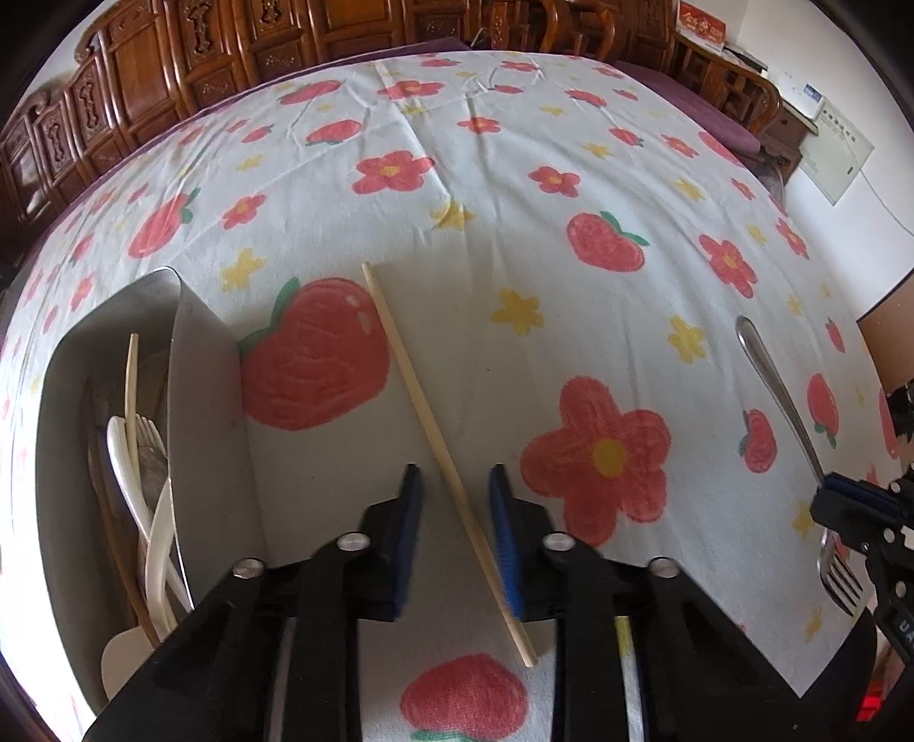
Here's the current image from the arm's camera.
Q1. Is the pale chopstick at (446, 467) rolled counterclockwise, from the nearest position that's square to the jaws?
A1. Yes

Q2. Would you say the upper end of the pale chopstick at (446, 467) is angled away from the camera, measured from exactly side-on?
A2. Yes

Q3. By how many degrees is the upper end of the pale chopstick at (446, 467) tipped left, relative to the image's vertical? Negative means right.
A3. 22

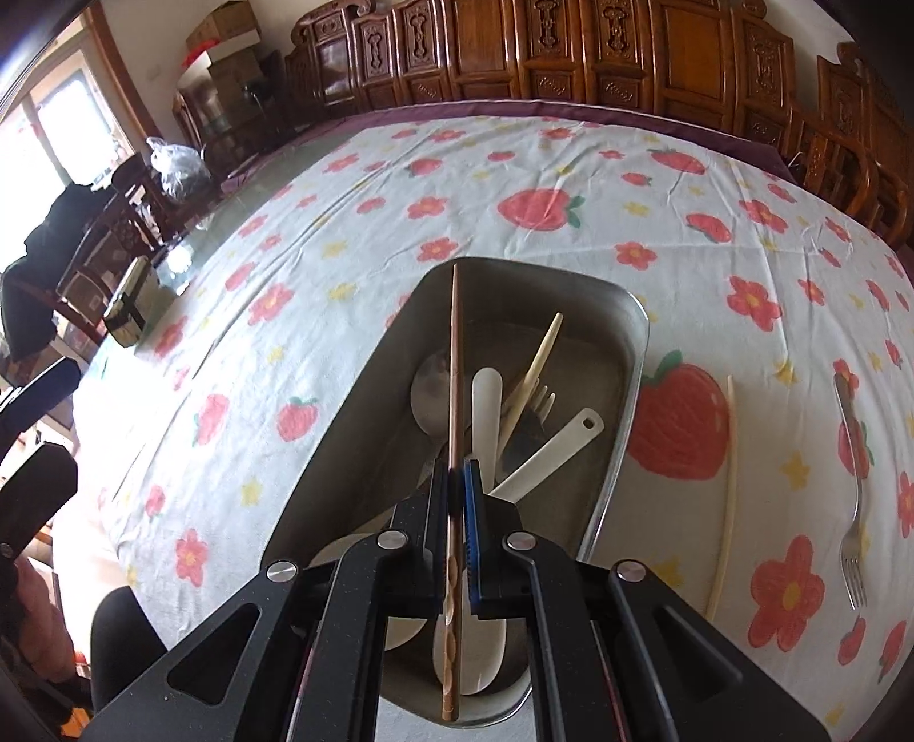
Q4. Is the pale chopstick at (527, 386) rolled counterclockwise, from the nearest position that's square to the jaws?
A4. No

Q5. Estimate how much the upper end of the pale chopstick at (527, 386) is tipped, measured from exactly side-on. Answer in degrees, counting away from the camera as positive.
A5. 18

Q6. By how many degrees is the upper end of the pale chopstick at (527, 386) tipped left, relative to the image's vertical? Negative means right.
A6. -25

